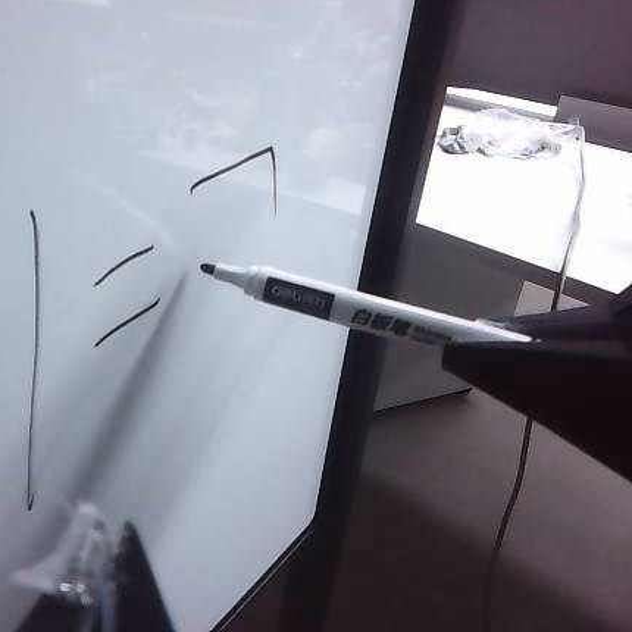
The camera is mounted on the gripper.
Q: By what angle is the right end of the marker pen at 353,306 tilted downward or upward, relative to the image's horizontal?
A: down by 14°
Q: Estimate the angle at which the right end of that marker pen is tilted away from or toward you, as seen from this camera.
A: toward by 5°
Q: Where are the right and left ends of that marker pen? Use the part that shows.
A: 528,348 and 199,269
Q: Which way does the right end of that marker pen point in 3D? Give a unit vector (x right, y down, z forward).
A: (0.96, 0.24, -0.13)
